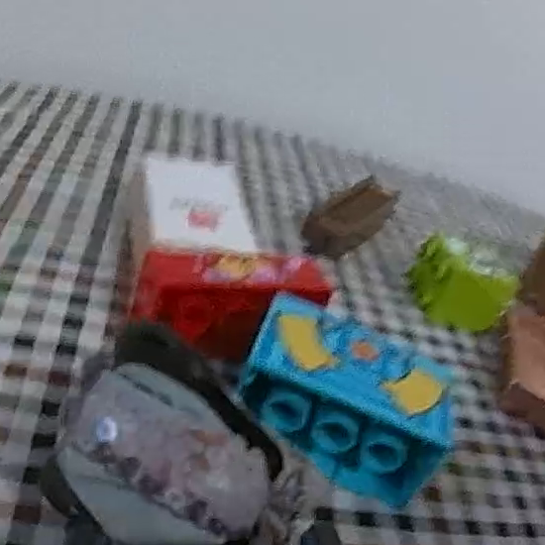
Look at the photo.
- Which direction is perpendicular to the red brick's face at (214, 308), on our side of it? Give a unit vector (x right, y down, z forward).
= [0.39, 0.37, -0.84]
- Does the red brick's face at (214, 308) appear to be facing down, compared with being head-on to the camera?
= Yes.
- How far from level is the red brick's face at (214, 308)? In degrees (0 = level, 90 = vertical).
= 75 degrees.
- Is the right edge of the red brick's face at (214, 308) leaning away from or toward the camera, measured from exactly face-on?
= Away from the camera.
